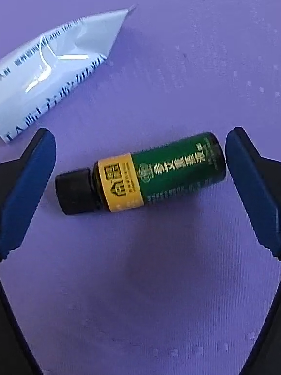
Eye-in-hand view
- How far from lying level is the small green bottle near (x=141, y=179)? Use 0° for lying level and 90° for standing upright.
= 4 deg
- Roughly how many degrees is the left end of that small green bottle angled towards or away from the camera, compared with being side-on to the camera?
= Away by 2 deg
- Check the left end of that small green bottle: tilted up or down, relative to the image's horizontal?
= Down
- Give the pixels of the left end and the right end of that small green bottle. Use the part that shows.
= (x=57, y=198) and (x=223, y=153)
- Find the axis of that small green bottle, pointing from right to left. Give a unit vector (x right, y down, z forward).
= (-0.96, 0.27, 0.04)
